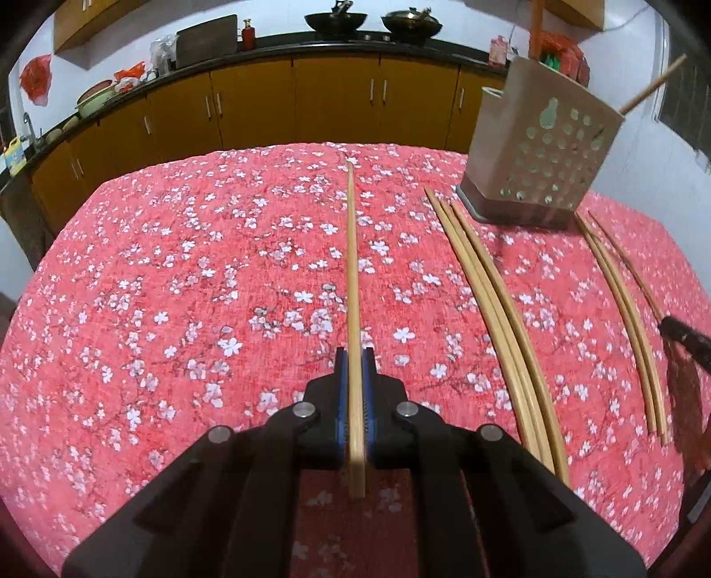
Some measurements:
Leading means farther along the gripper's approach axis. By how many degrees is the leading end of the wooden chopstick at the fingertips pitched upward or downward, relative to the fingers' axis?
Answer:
29° upward
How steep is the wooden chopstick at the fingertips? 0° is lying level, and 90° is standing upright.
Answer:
7°
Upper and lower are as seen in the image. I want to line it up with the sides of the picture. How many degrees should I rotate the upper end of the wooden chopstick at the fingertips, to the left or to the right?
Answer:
turn it 2° to the right
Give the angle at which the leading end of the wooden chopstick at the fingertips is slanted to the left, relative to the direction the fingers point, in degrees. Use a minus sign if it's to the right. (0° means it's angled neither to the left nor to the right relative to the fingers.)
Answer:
1
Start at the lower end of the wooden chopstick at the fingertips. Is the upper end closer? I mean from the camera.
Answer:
no
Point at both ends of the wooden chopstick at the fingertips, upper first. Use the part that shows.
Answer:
(x=349, y=162) and (x=359, y=498)
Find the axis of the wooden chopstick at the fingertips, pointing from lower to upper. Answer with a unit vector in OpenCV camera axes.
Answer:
(-0.03, -0.70, 0.71)
